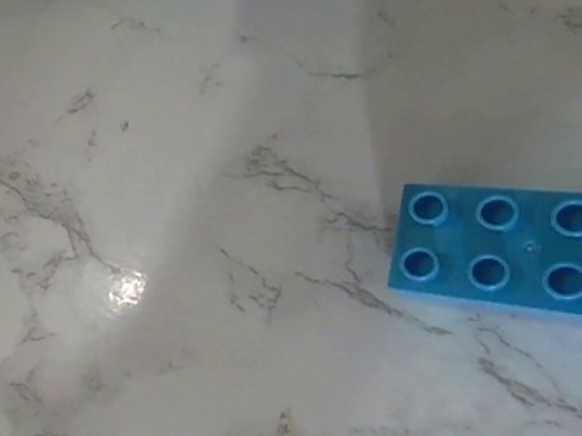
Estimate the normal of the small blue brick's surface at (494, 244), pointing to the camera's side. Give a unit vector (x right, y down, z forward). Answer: x=-0.29, y=-0.21, z=-0.93
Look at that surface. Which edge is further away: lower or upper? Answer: the upper edge
